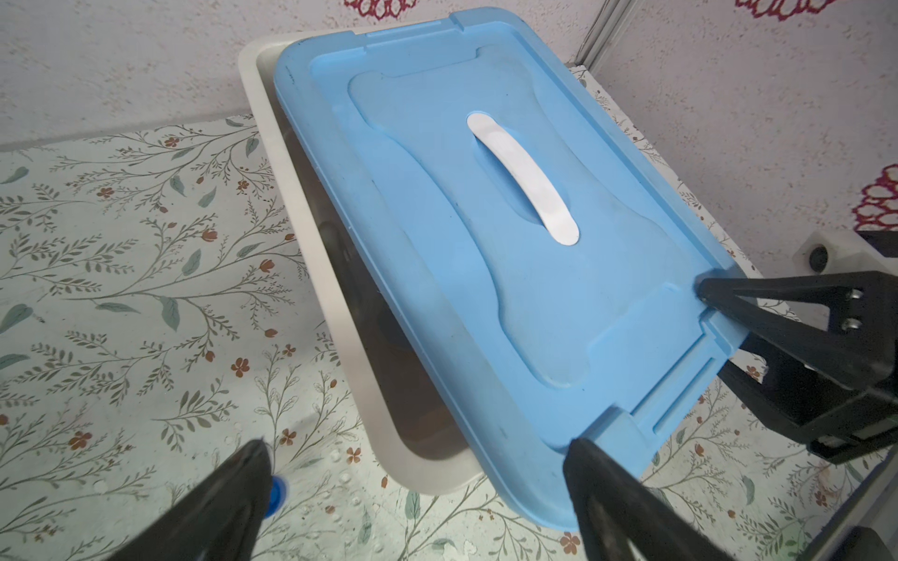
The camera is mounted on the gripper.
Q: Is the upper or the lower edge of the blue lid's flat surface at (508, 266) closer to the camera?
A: Lower.
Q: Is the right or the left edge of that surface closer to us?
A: Left.
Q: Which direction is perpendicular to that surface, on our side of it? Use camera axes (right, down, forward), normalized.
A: x=0.32, y=-0.41, z=-0.86
